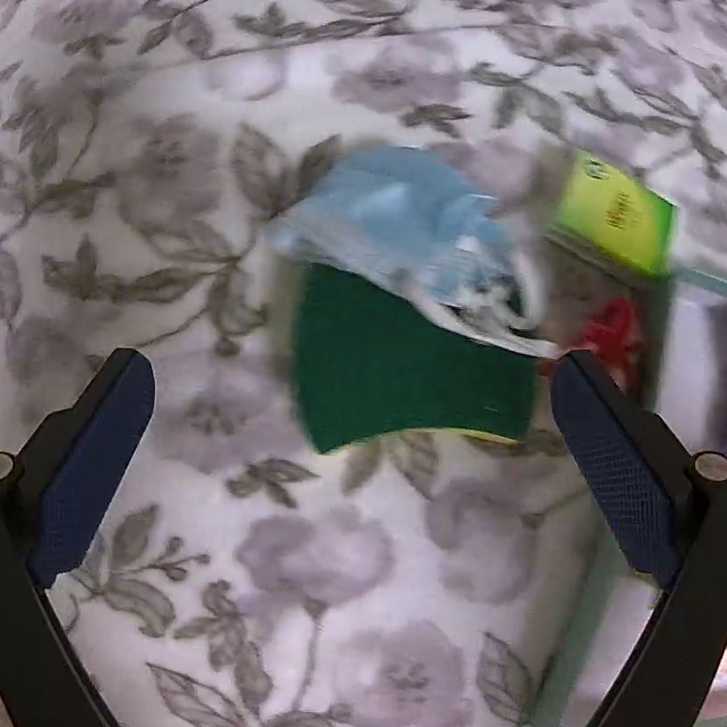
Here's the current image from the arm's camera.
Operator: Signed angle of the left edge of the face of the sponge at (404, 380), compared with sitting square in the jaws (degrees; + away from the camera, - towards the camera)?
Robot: -2
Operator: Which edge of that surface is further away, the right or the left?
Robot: the right edge
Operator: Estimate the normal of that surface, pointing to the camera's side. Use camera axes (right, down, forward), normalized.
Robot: [0.07, -0.01, -1.00]
